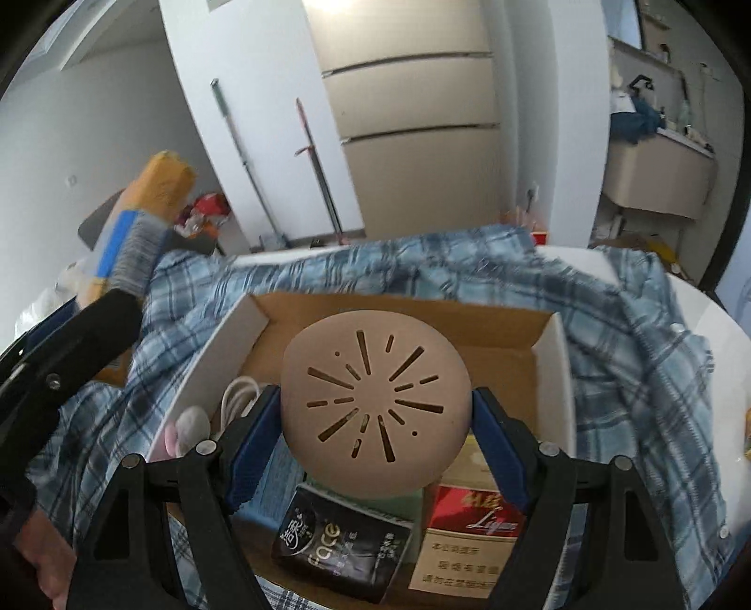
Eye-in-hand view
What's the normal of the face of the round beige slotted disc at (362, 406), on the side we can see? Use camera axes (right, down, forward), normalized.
x=-0.01, y=-0.58, z=-0.82
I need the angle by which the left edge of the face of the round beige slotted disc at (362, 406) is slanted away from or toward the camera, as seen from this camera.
3 deg away from the camera
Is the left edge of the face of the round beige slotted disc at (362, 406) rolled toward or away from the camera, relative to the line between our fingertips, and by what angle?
1 deg away from the camera
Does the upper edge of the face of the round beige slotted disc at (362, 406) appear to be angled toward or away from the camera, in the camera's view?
away from the camera
